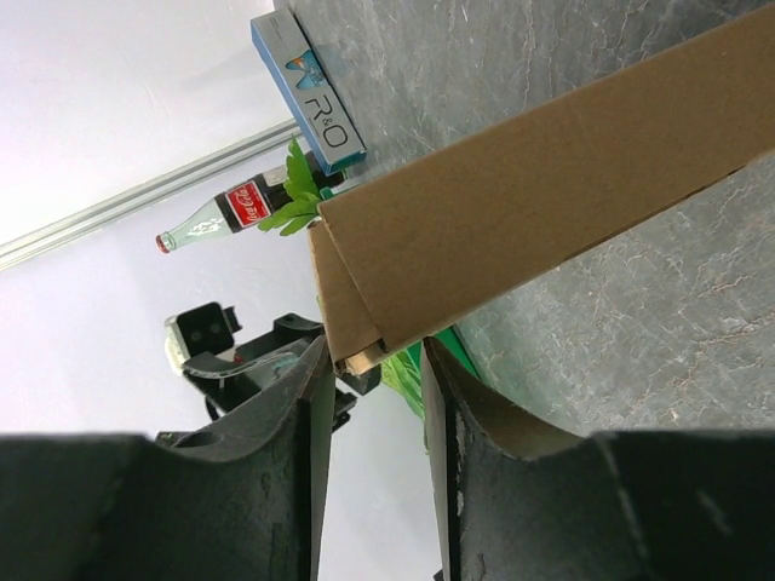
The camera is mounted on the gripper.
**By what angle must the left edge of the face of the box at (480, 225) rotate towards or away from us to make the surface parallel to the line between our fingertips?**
Turn it 2 deg towards us

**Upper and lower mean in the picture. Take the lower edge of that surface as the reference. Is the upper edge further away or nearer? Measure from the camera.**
Further away

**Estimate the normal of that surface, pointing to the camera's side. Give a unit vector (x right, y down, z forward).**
[-0.03, -0.20, -0.98]

